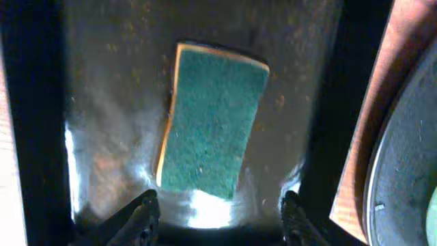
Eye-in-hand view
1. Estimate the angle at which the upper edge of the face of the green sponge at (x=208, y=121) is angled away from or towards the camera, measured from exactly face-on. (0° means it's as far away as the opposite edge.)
towards by 16 degrees
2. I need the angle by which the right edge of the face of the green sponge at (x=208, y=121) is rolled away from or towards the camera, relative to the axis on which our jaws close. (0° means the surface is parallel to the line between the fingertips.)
away by 4 degrees
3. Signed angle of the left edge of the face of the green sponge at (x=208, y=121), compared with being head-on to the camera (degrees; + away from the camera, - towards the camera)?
-1
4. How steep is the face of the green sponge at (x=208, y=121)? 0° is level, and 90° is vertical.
1 degree
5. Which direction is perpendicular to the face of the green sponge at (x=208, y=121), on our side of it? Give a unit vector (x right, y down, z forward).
[0.06, 0.28, -0.96]
